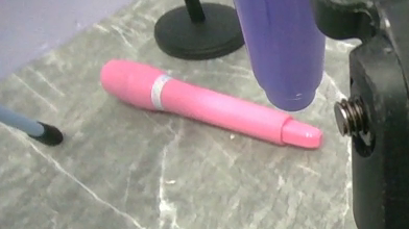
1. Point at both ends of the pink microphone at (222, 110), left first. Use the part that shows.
(101, 72) and (321, 141)
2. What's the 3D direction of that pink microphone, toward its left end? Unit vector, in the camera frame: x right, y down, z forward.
x=-0.81, y=-0.24, z=0.53
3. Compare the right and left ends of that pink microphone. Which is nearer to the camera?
right
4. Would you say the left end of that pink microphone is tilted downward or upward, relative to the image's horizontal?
up
